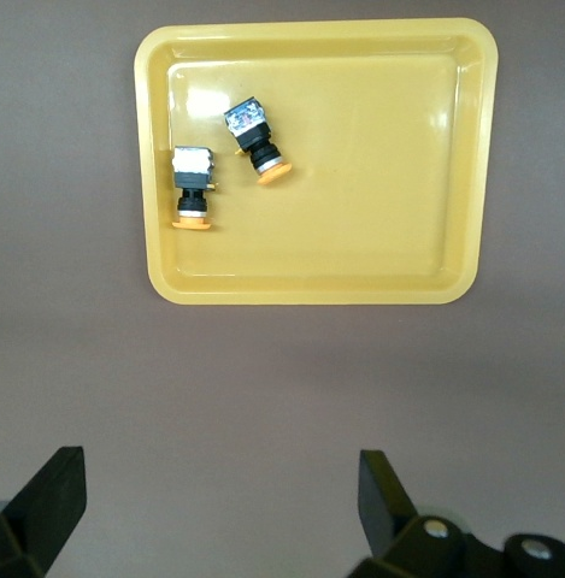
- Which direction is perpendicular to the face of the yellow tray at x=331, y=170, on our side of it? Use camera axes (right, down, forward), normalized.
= [0.01, 0.24, -0.97]
